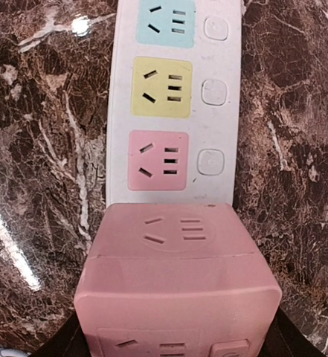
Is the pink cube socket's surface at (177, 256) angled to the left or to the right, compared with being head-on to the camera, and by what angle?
to the right by 4 degrees

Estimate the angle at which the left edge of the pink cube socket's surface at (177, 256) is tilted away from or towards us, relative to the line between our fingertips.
towards us by 3 degrees

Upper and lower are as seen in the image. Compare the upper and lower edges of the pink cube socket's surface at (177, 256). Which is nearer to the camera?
the lower edge

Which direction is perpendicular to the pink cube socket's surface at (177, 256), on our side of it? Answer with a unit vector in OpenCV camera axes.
x=0.03, y=-0.94, z=-0.33

